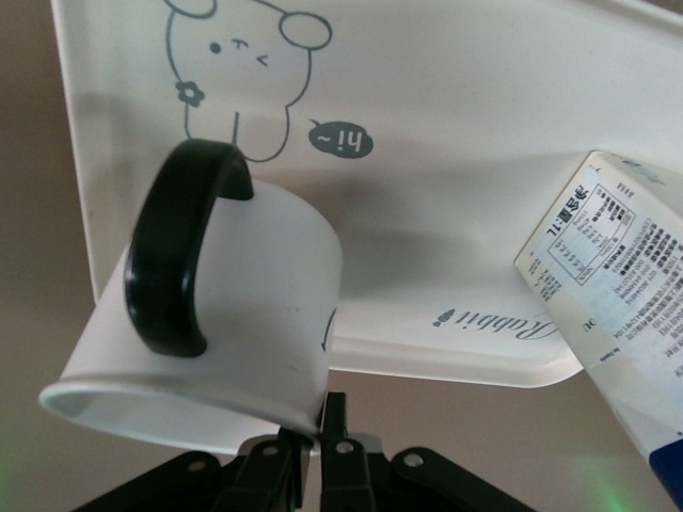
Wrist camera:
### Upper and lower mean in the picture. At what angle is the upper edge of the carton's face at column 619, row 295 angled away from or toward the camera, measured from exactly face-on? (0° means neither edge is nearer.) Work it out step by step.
Normal (right, down, forward): (-0.94, -0.13, -0.33)
Result: away from the camera by 6°

